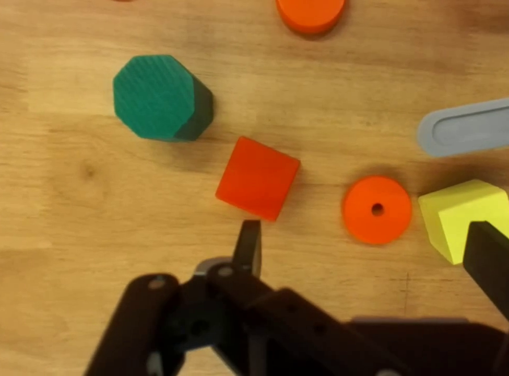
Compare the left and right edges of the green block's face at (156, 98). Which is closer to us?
Right
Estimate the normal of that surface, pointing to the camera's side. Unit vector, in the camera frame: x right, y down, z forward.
[-0.12, 0.11, -0.99]
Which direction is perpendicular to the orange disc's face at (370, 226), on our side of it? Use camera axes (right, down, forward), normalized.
[-0.10, 0.09, -0.99]
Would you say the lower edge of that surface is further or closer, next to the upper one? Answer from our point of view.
Further
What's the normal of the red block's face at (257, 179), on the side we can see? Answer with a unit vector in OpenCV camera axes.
[-0.12, 0.09, -0.99]
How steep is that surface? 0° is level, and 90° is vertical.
2°
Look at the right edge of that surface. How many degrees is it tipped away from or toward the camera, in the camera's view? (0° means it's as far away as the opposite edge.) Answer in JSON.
{"direction": "toward", "degrees": 7}
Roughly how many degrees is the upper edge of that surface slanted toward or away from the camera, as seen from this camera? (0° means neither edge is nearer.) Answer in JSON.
{"direction": "toward", "degrees": 4}
